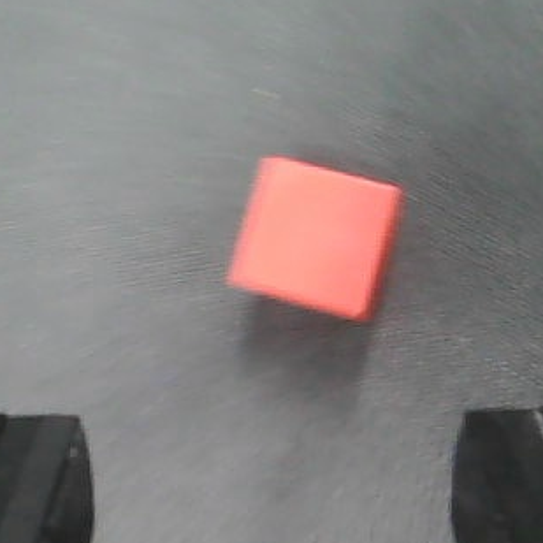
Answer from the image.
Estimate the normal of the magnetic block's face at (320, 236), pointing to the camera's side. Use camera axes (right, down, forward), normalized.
(-0.11, -0.12, -0.99)
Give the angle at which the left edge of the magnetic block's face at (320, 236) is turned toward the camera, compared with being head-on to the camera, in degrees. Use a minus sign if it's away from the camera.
-3
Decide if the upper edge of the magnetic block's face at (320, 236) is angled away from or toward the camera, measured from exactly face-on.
Away.
